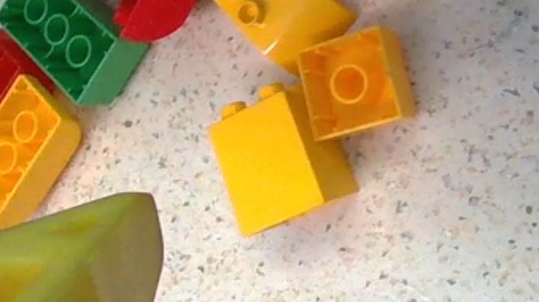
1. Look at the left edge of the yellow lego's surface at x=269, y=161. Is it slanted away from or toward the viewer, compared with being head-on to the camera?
Away from the viewer
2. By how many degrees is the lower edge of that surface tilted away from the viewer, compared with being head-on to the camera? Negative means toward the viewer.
4
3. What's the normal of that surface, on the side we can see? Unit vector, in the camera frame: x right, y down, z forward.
[-0.47, 0.05, -0.88]
